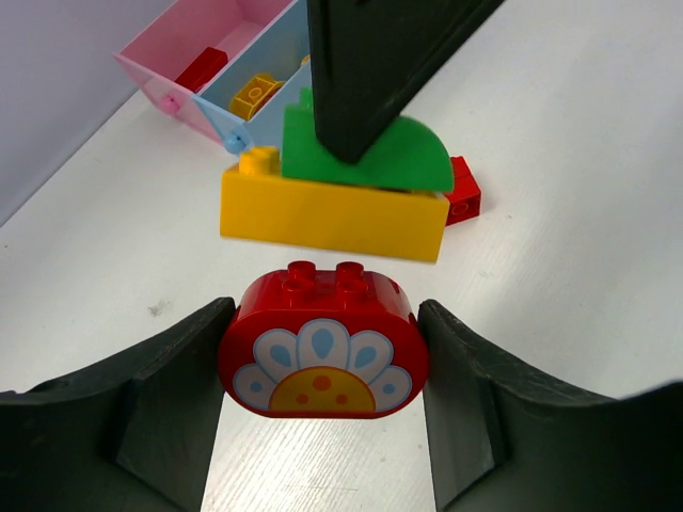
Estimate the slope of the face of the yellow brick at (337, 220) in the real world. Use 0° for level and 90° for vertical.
47°.
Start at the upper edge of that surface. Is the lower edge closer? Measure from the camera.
No.
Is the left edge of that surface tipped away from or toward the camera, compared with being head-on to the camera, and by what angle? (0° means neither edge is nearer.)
2° away.
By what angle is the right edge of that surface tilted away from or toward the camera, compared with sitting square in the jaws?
2° toward.
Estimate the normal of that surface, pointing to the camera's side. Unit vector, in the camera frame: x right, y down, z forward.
[-0.02, 0.30, -0.95]
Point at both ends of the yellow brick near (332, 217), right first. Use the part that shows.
(444, 232) and (219, 203)
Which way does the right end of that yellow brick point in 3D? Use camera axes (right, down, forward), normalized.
[0.99, 0.13, 0.01]
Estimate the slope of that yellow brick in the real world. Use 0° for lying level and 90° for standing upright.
18°.
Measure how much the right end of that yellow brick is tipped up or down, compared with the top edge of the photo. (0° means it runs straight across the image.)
7° down.
